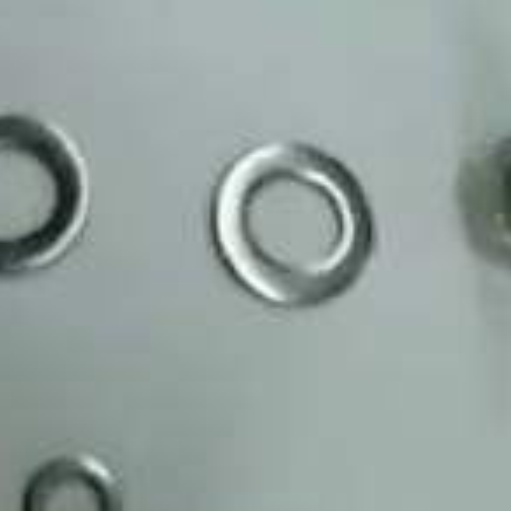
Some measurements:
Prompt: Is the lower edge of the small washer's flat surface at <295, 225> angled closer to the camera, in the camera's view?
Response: yes

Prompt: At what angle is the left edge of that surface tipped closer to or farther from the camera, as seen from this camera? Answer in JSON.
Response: {"direction": "closer", "degrees": 16}

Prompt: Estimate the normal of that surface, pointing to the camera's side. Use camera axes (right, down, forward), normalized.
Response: [0.22, -0.31, -0.93]

